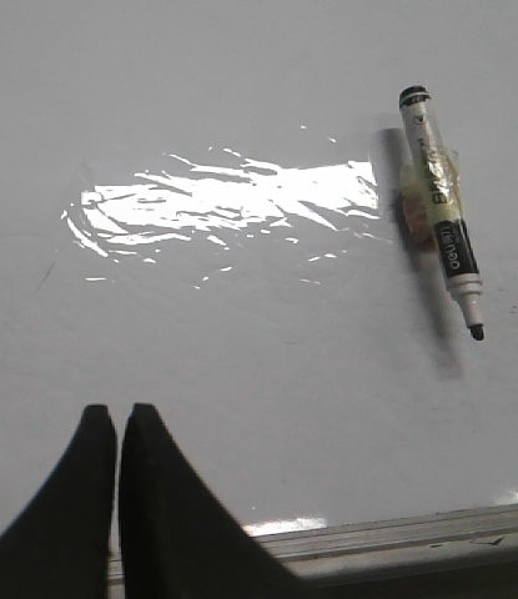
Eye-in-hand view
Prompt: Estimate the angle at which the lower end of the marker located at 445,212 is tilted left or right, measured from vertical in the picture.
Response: right by 15°

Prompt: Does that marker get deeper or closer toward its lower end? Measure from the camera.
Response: closer

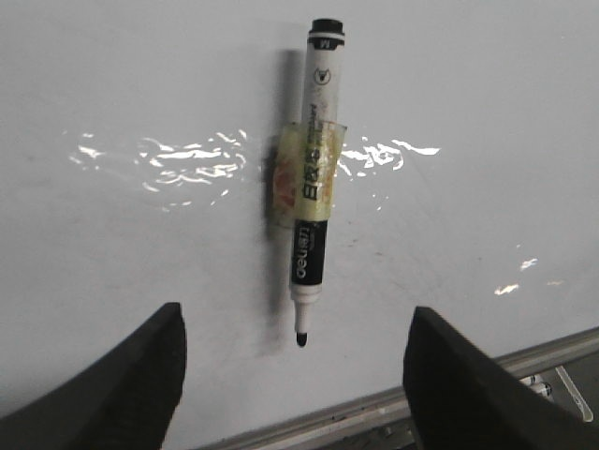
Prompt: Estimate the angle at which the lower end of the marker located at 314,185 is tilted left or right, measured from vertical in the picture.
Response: left by 5°

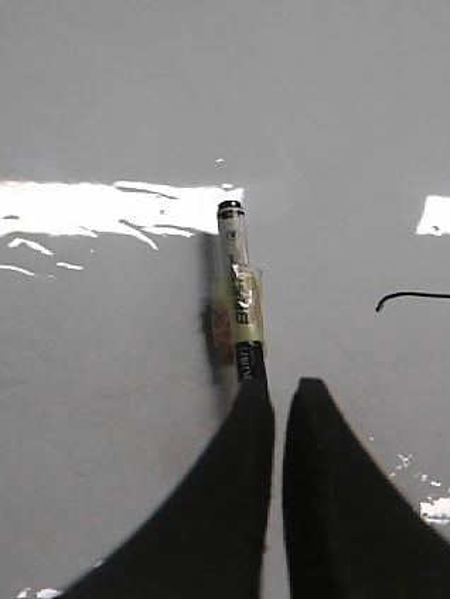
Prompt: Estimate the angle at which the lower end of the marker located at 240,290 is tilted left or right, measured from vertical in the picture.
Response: right by 8°

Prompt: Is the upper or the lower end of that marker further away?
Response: upper

